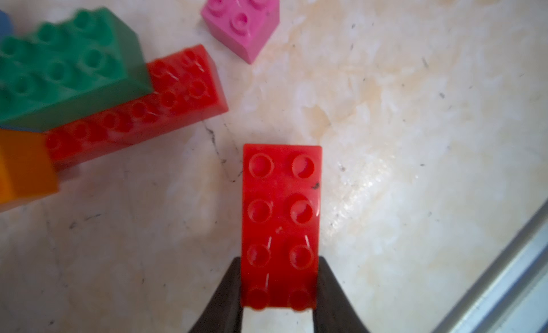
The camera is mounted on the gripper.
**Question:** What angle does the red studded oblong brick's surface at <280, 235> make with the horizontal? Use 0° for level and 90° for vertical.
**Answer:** 2°.

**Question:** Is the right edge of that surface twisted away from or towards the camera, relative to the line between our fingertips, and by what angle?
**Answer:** 1° away.

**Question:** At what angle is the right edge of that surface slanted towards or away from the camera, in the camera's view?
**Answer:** 2° away.

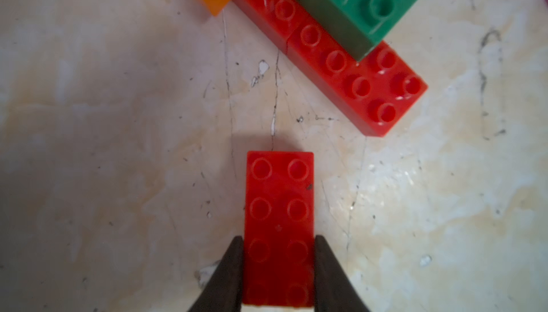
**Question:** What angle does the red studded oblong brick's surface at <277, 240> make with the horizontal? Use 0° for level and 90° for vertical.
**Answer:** 12°.

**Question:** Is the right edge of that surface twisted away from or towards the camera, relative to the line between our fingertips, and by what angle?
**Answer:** 1° towards.

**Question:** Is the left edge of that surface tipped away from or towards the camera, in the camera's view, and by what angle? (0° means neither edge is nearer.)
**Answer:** 1° away.

